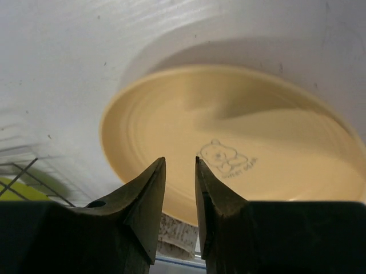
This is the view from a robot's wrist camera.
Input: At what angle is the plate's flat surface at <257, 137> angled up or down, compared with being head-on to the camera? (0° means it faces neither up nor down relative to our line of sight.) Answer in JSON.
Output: {"direction": "down", "degrees": 45}
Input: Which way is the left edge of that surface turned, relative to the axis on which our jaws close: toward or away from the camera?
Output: Away.
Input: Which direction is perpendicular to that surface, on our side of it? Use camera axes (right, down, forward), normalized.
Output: [-0.29, 0.70, -0.65]
